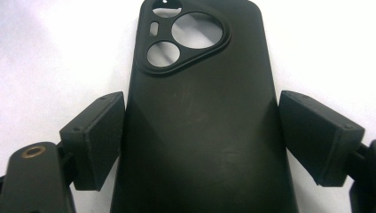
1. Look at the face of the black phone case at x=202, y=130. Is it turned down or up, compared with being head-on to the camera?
Up
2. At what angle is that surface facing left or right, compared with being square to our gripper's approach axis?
Left by 1°
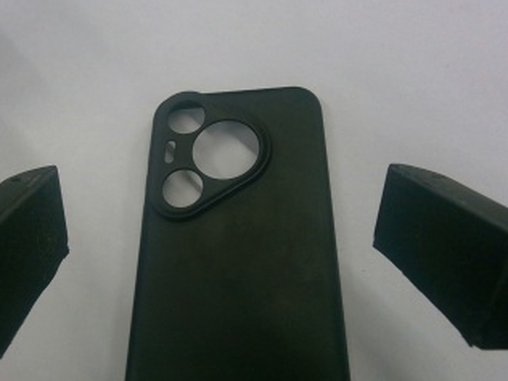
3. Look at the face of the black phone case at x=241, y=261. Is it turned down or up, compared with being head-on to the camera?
Up
